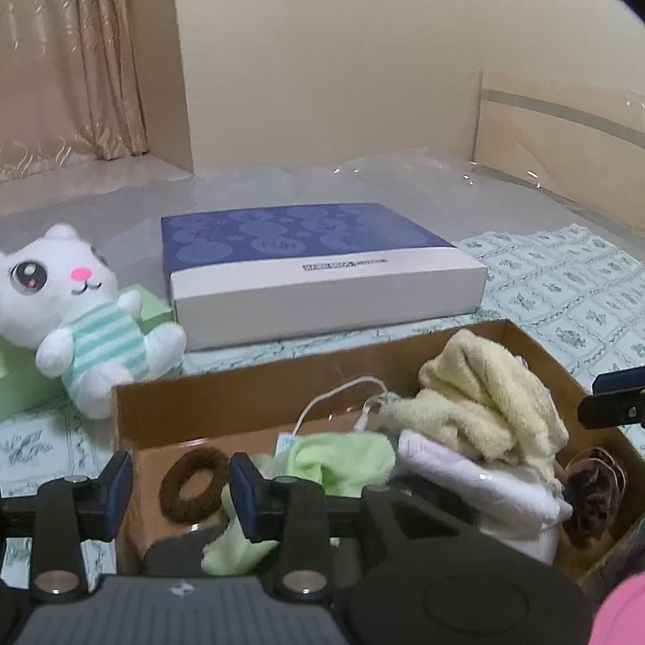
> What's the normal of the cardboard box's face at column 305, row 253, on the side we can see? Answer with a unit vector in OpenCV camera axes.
[0.08, -0.86, -0.51]
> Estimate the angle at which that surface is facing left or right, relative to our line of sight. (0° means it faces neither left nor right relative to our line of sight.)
right by 6 degrees
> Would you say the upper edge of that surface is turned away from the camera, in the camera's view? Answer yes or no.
yes
